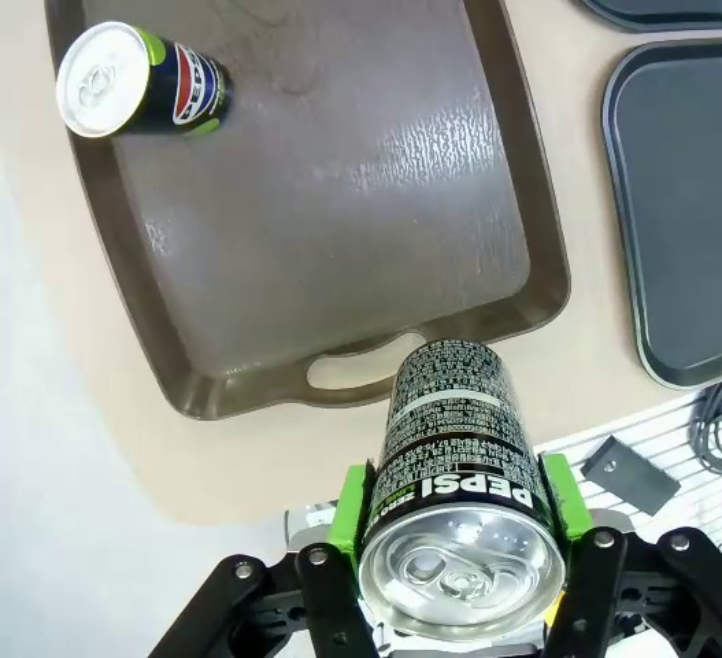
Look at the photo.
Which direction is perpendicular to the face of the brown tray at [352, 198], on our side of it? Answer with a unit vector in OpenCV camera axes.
x=-0.05, y=0.35, z=-0.94

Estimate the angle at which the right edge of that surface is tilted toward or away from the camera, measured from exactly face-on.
4 degrees toward

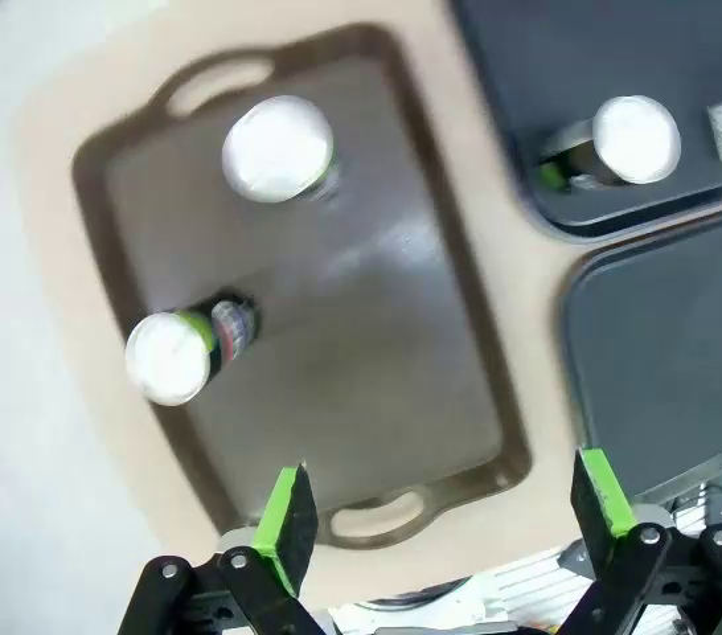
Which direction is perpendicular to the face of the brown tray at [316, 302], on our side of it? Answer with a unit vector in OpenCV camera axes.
x=-0.04, y=0.21, z=-0.98

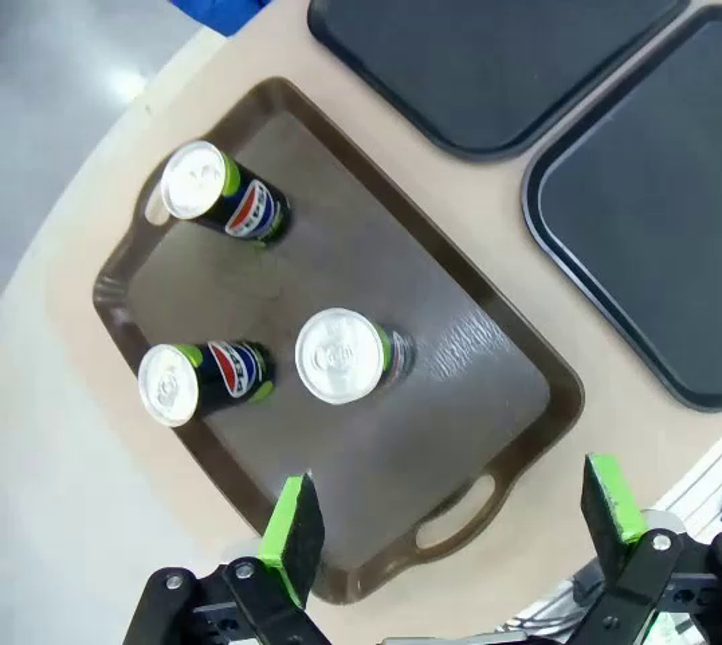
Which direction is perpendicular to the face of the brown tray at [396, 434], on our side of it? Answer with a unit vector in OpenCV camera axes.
x=-0.26, y=0.00, z=-0.97

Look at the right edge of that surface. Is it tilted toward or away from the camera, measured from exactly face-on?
toward

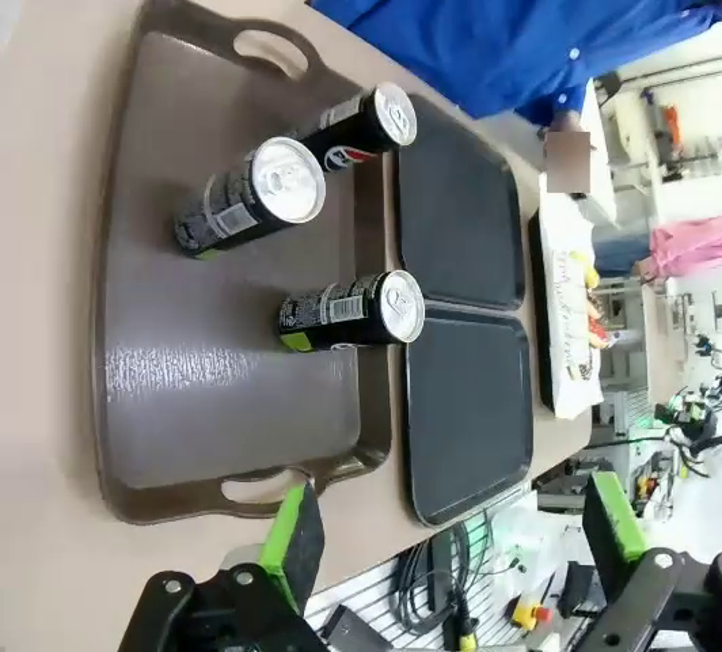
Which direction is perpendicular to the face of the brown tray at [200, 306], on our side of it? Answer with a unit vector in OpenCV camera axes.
x=0.73, y=-0.08, z=-0.68

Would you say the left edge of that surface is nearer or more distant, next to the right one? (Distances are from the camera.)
nearer

